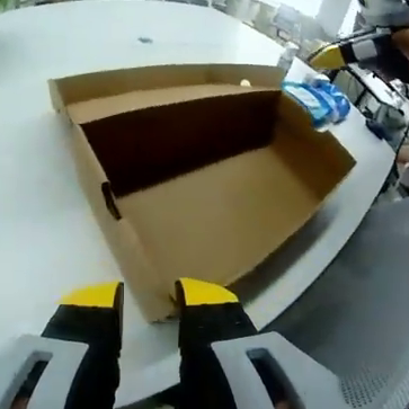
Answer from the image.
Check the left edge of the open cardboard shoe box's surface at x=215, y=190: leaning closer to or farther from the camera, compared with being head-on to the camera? closer
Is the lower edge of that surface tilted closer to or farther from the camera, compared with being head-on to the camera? closer
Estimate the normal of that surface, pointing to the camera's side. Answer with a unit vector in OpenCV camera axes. [0.34, -0.47, -0.81]
